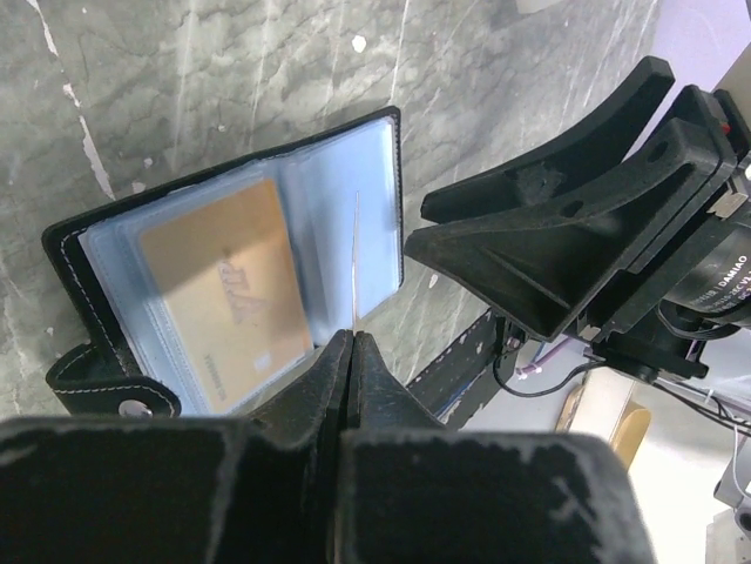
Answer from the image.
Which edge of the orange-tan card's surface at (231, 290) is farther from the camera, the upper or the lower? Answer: lower
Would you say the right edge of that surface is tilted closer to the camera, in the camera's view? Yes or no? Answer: no
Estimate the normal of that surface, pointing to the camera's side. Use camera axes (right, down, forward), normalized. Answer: (0.73, 0.31, -0.61)
